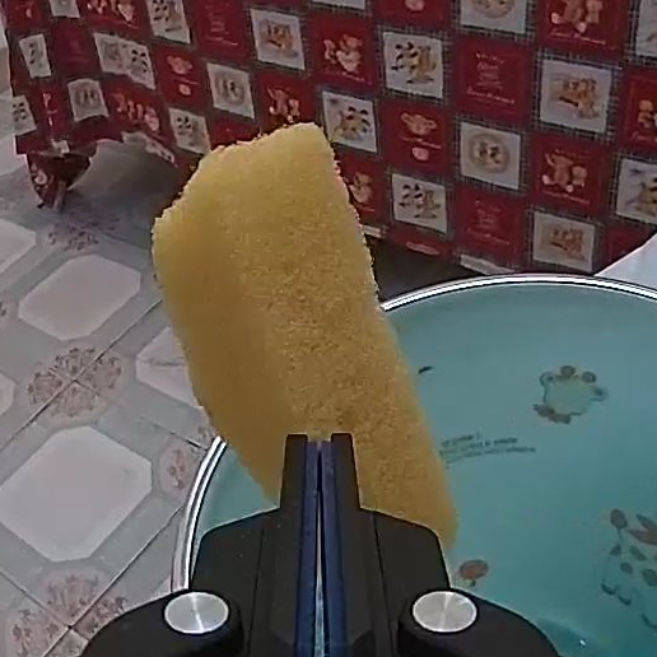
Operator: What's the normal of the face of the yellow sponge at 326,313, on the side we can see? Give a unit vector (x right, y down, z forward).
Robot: x=0.50, y=0.07, z=-0.86
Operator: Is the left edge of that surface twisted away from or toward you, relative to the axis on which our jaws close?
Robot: Toward
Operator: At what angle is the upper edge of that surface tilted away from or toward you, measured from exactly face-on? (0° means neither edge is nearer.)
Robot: 3° toward
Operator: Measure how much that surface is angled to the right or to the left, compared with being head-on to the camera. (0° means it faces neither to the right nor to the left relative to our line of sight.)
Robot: 30° right
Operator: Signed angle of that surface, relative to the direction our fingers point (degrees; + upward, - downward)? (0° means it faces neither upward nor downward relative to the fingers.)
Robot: 16
